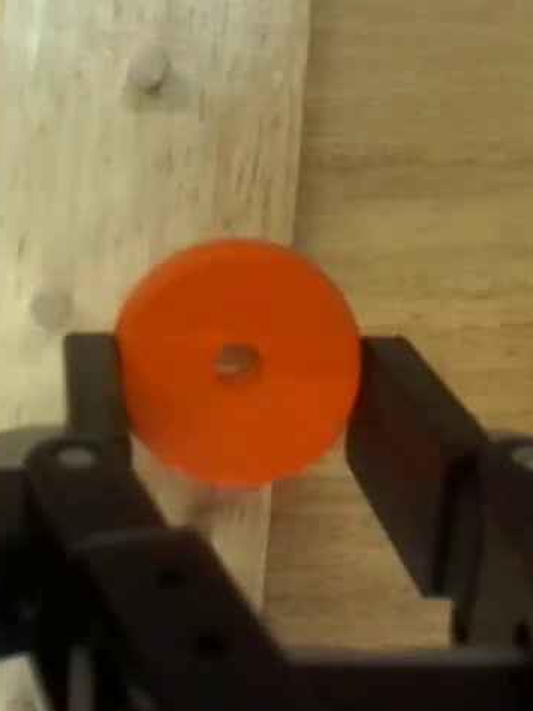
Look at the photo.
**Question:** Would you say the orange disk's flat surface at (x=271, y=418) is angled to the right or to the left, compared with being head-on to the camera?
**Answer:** right

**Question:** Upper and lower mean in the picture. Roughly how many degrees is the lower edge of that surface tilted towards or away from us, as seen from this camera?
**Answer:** away by 16 degrees

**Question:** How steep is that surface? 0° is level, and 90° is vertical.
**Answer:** 6 degrees

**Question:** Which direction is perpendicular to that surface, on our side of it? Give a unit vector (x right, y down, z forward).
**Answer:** (0.17, 0.21, -0.96)

